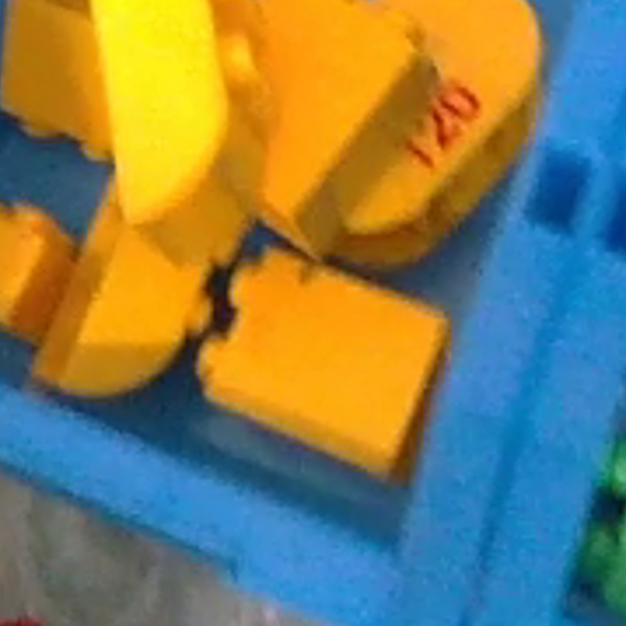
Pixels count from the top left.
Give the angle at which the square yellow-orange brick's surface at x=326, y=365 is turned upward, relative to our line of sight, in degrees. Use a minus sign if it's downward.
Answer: 12
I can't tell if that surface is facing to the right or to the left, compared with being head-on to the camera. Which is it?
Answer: Left
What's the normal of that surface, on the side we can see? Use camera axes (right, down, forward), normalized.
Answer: (-0.16, -0.24, -0.96)
